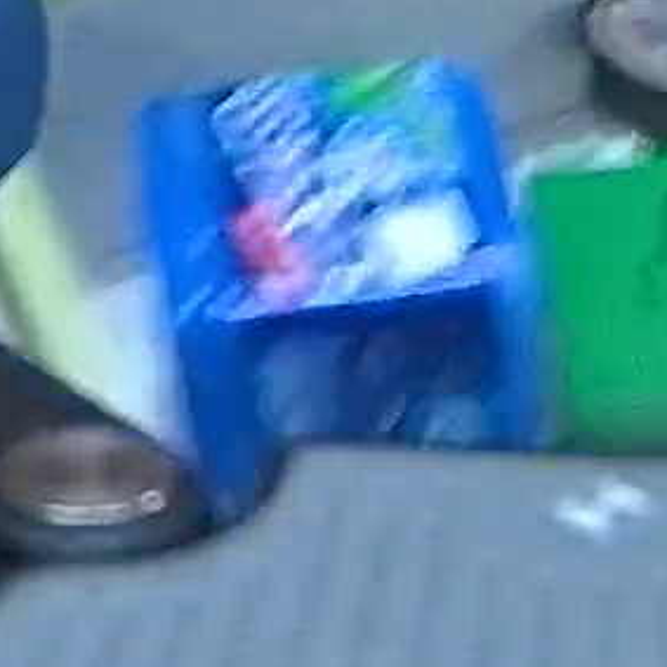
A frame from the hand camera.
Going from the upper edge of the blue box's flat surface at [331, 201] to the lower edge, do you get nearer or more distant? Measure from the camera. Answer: nearer
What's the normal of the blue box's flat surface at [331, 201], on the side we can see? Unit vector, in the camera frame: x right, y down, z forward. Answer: [-0.06, -0.62, -0.78]
